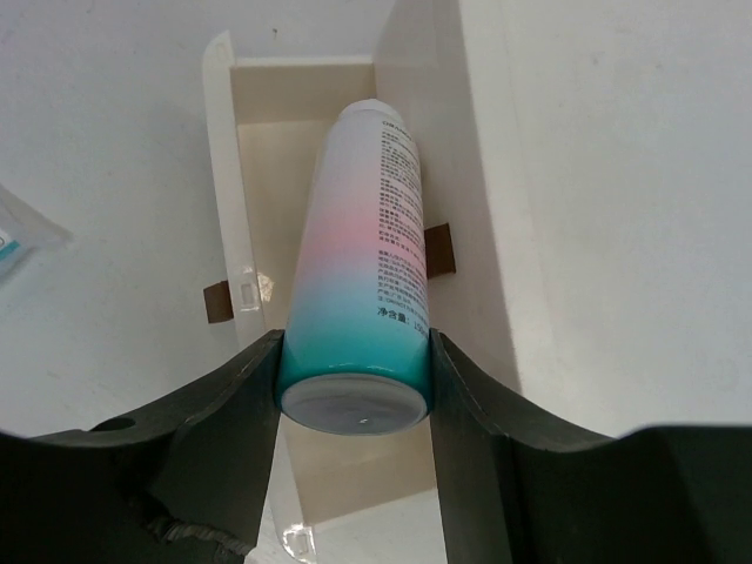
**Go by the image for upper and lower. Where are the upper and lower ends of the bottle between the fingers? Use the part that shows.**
x=369, y=99 and x=349, y=434

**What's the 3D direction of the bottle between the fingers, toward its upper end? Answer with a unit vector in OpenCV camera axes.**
x=0.02, y=-0.80, z=0.60

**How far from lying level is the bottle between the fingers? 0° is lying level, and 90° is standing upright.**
30°

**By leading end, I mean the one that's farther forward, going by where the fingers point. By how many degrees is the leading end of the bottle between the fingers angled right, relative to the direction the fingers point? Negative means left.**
1

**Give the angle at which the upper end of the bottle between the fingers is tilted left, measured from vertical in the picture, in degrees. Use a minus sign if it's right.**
-3

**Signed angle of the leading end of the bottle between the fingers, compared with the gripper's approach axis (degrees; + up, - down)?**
3

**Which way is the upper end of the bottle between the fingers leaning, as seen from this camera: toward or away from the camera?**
away from the camera

